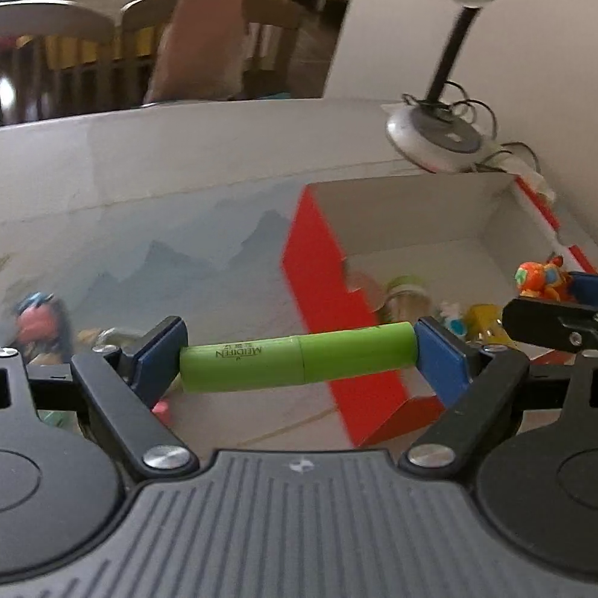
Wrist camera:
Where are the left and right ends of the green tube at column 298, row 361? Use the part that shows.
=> column 180, row 373 and column 416, row 343
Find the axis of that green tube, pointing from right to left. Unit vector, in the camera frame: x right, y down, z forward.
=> x=-0.99, y=0.11, z=-0.11
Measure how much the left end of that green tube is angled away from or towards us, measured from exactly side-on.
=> 6° towards us
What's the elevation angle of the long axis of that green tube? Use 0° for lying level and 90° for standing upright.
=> 11°
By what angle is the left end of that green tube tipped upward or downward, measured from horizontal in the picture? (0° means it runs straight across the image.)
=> 7° downward
